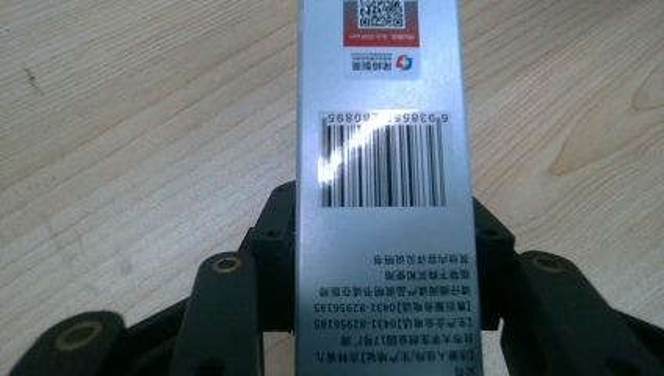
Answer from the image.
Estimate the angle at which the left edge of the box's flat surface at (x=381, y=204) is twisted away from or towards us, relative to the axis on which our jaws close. 0°
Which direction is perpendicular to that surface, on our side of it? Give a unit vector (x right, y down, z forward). x=0.00, y=-0.17, z=-0.99
